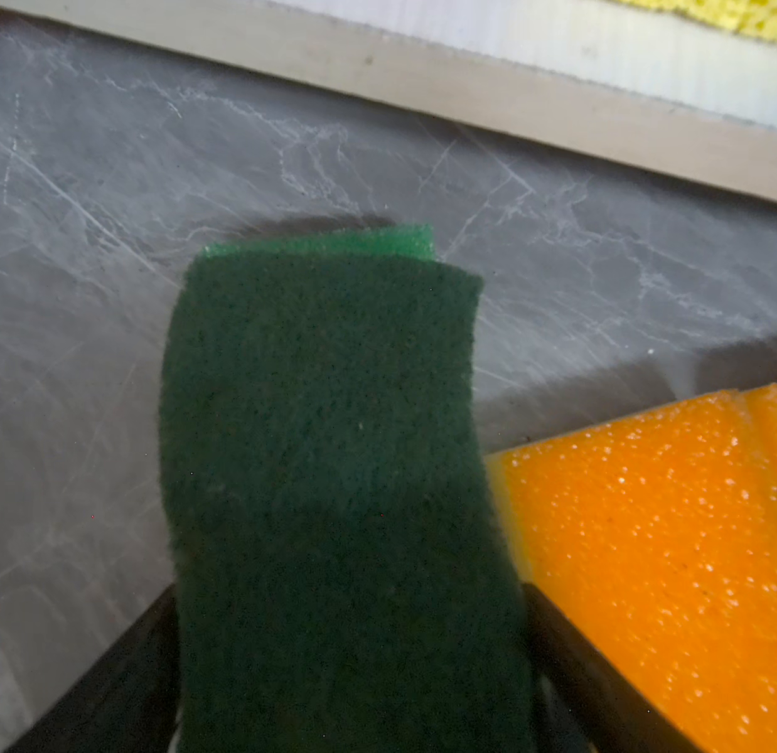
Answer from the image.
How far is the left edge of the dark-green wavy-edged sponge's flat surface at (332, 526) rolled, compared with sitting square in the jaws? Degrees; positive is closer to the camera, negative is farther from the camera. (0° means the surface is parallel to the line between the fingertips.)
3
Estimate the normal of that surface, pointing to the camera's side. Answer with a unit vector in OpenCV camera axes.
(0.15, -0.25, -0.96)
